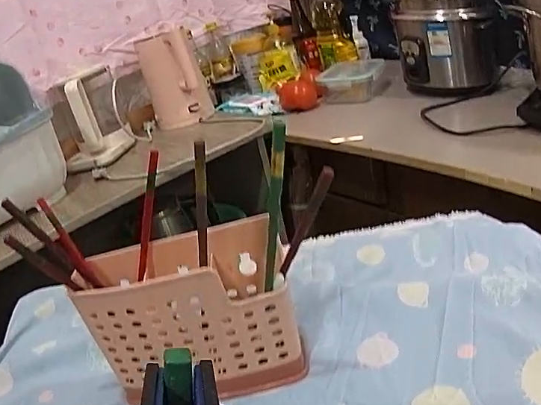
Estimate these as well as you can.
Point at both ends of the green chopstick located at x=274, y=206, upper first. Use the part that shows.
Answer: x=279, y=120 and x=268, y=292
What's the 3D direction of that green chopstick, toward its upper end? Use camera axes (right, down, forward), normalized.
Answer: (0.05, -0.86, -0.52)
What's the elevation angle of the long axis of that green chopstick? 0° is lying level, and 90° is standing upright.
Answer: 73°
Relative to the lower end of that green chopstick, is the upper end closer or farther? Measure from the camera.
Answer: closer
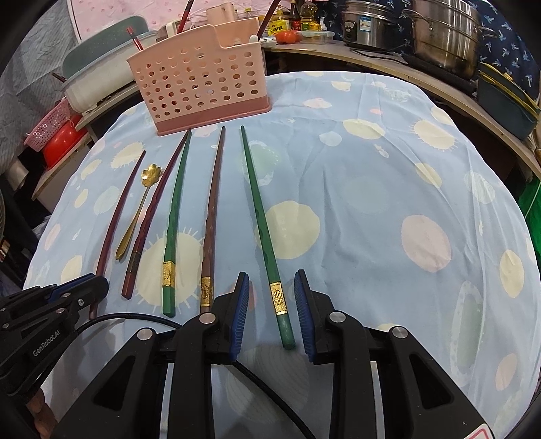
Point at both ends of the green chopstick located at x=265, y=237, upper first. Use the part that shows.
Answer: x=242, y=125 and x=289, y=349
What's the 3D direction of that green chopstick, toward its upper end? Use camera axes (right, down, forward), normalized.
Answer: (-0.19, -0.77, 0.61)
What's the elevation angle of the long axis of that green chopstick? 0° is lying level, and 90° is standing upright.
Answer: 1°
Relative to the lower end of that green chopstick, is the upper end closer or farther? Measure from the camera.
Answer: farther
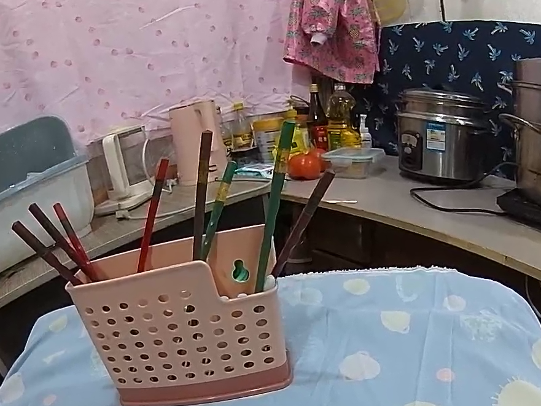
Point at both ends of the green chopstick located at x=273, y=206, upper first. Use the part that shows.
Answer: x=289, y=120 and x=258, y=293
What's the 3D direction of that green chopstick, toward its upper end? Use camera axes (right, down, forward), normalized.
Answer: (0.15, -0.92, -0.35)
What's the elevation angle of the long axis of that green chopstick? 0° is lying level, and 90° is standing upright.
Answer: 72°
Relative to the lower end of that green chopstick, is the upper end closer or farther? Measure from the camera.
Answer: closer
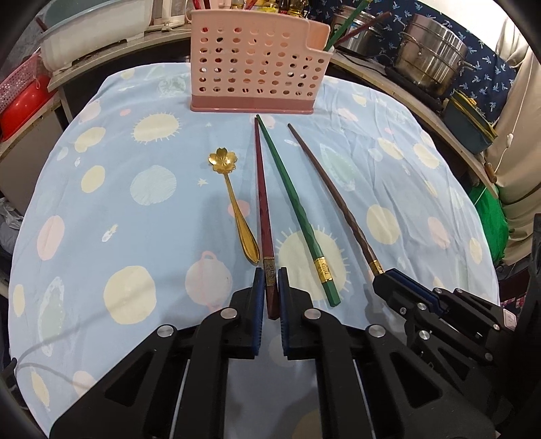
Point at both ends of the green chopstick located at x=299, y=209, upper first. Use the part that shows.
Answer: x=256, y=115 and x=336, y=306
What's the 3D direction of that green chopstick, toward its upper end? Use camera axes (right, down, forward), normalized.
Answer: (-0.28, -0.84, 0.47)
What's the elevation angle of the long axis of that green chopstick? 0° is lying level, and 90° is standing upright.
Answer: 1°
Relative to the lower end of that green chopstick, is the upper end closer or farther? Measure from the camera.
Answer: farther
